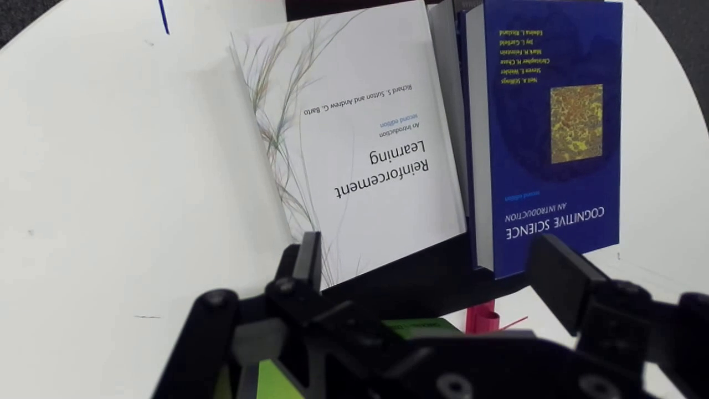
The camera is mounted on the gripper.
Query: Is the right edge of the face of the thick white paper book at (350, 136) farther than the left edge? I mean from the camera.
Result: yes
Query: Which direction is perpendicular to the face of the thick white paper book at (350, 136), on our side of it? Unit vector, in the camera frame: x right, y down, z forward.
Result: x=0.36, y=0.11, z=-0.92
